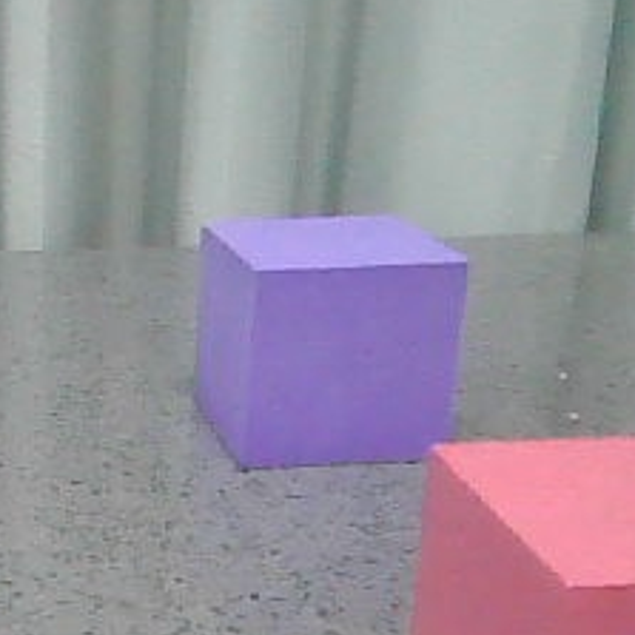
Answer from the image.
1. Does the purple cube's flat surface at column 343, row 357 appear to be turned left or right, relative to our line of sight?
Right
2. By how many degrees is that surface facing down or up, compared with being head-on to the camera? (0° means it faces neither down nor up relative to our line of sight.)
20 degrees down
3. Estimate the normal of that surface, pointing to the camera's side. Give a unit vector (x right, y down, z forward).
[0.31, 0.29, -0.91]
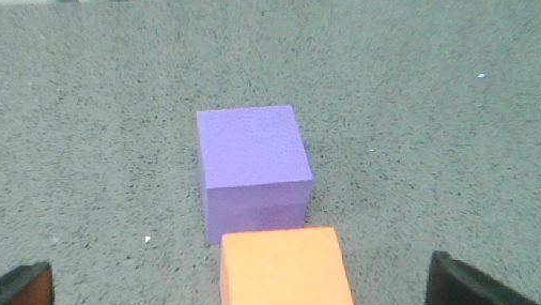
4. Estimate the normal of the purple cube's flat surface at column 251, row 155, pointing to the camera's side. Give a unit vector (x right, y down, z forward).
[0.07, -0.64, -0.76]
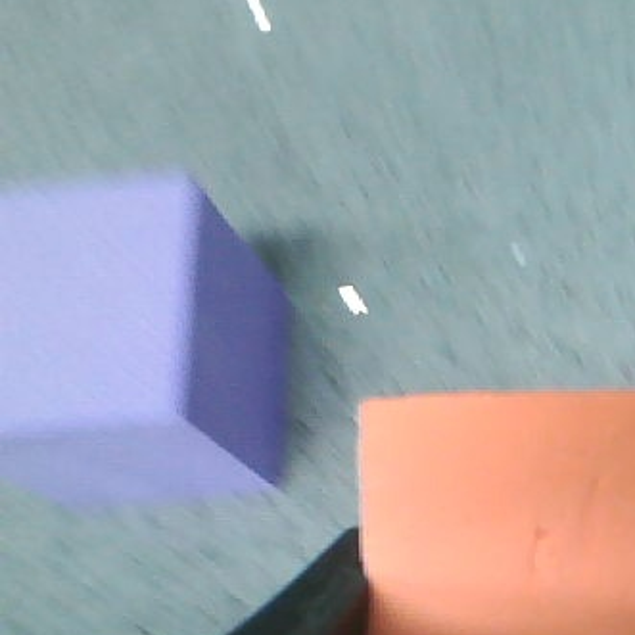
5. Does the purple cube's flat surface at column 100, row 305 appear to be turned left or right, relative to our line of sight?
Left
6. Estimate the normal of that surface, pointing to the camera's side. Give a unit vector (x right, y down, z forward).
[-0.34, -0.40, -0.85]
